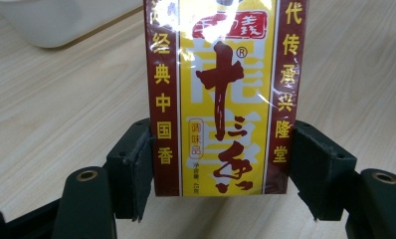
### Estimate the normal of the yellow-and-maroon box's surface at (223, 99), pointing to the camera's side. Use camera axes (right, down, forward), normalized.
(0.02, 0.22, -0.98)

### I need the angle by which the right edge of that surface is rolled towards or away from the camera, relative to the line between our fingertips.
2° away.

